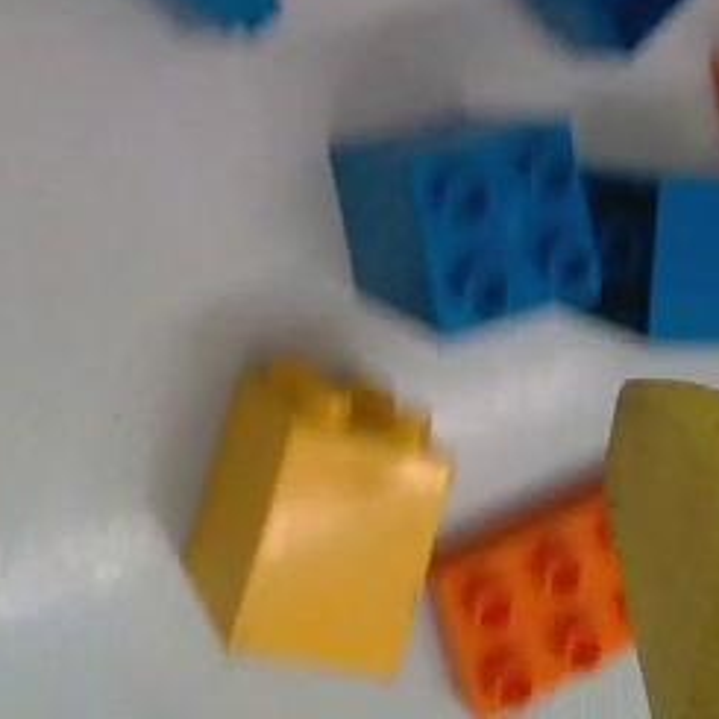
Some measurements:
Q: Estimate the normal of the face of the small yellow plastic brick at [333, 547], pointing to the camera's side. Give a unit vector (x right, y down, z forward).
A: x=0.37, y=0.25, z=-0.89
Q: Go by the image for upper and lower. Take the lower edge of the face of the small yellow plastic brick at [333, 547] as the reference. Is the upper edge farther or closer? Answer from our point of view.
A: Closer
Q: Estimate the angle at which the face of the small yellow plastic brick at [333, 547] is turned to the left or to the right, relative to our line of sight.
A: Right by 22 degrees
